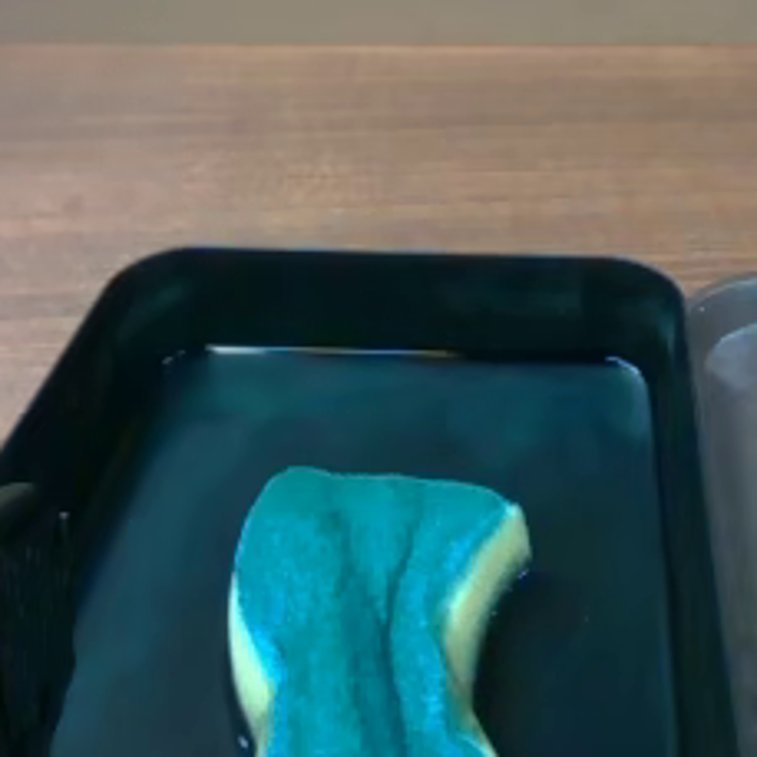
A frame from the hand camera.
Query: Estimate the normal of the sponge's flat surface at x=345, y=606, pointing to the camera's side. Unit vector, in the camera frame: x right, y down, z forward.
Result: [-0.07, -0.74, -0.67]
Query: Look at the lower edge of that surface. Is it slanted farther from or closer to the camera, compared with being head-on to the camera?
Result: closer to the camera
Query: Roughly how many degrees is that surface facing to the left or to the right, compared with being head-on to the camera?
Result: 7 deg to the left
